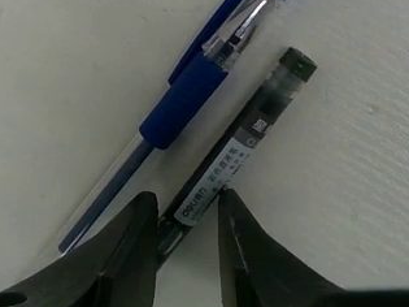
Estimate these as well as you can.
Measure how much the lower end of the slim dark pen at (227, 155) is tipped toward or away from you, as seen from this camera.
Away by 17°
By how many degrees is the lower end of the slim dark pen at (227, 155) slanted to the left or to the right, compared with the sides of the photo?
Left by 37°
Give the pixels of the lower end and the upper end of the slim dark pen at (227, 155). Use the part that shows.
(150, 255) and (304, 54)
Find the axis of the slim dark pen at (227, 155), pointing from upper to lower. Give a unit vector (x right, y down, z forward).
(-0.57, 0.76, 0.30)
